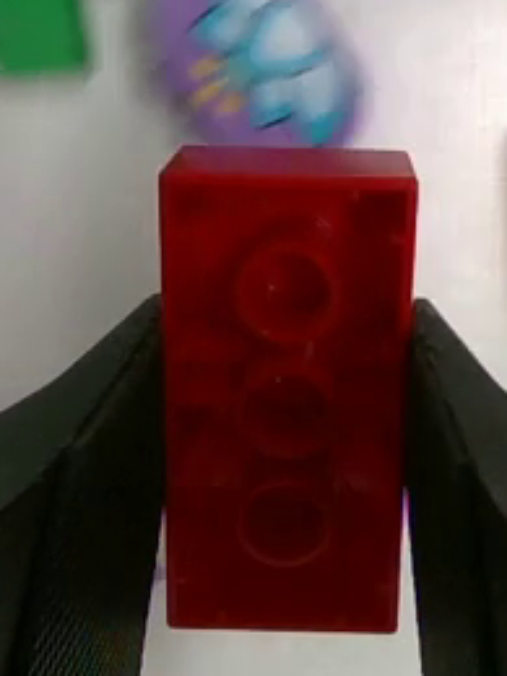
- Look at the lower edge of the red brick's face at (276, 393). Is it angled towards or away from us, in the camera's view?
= Away
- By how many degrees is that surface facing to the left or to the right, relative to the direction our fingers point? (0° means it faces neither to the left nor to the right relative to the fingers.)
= 0 degrees
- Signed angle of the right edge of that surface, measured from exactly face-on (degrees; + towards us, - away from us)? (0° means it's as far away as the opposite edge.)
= 3
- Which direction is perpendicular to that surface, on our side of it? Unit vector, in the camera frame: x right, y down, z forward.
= (-0.07, 0.29, -0.95)
